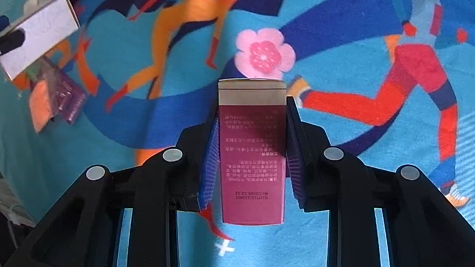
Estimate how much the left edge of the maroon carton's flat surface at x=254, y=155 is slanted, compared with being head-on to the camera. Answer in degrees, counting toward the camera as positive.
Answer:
-2
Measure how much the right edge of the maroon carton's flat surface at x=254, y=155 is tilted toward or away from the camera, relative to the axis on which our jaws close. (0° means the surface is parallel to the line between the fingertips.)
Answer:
Toward by 3°.
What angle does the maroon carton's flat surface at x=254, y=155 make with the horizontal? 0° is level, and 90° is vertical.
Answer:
14°.
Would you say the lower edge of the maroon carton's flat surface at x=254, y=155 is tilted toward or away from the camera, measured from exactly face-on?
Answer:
Away.
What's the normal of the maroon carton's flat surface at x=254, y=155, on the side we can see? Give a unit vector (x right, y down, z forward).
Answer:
(-0.11, 0.13, -0.99)
